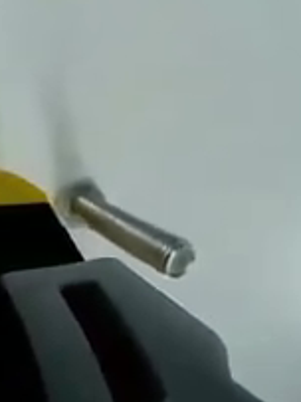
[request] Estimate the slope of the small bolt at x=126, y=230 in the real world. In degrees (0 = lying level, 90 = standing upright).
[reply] 88°
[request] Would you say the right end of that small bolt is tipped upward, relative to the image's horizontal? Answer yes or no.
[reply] no
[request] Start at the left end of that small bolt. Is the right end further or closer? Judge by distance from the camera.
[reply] closer
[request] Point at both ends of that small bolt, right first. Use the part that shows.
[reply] x=187, y=268 and x=64, y=190
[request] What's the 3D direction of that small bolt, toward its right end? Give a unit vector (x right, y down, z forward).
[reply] (0.57, 0.28, -0.77)
